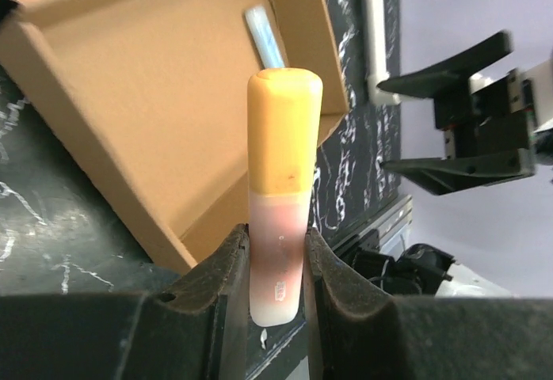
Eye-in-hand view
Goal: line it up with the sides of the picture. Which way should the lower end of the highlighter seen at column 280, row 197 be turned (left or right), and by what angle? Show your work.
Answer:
Ends: lower column 273, row 327; upper column 288, row 67
Result: turn it 3 deg right
